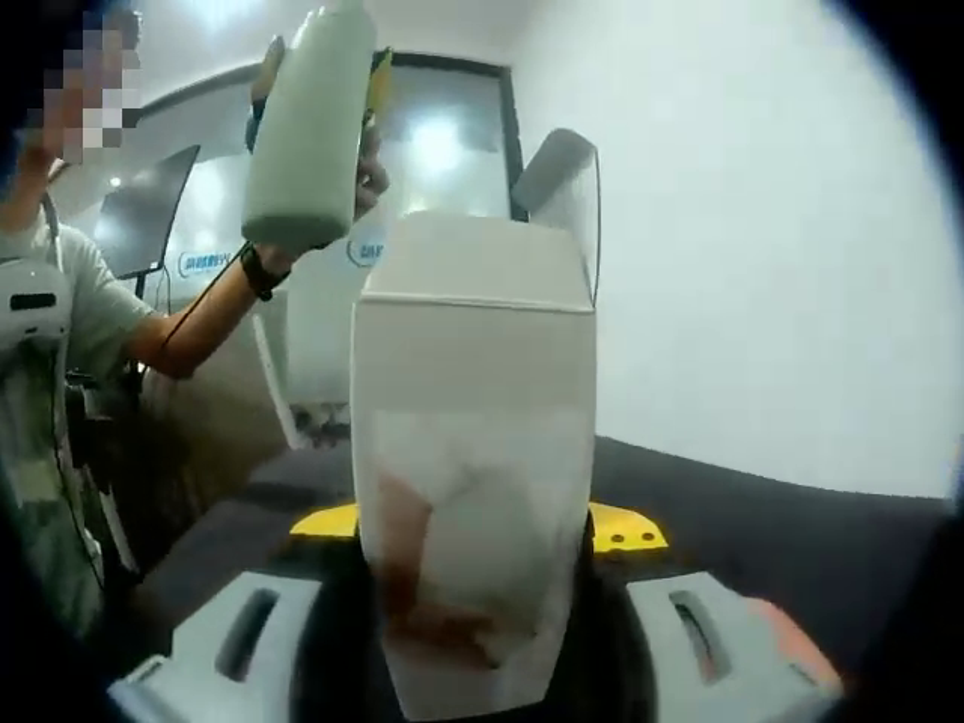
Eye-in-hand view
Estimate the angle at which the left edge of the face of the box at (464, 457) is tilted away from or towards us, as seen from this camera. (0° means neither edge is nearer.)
Towards us by 7 deg
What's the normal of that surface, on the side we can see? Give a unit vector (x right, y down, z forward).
[0.16, -0.05, -0.99]
